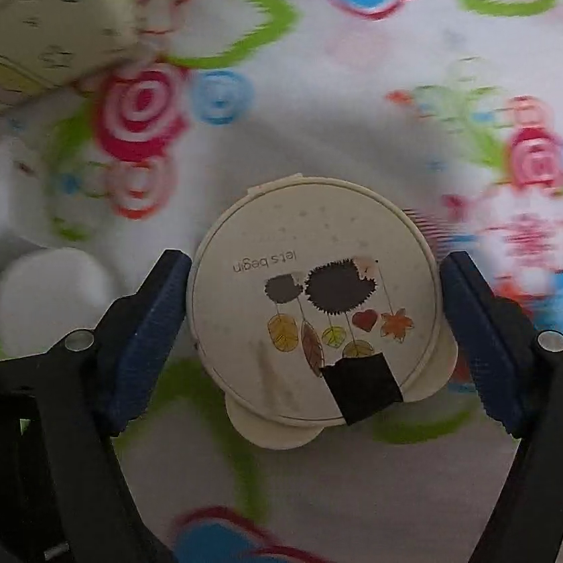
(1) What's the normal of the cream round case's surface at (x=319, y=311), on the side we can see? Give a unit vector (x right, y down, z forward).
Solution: (-0.03, -0.13, -0.99)
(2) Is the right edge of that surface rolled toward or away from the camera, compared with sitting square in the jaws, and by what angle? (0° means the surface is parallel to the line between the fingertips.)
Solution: away by 2 degrees
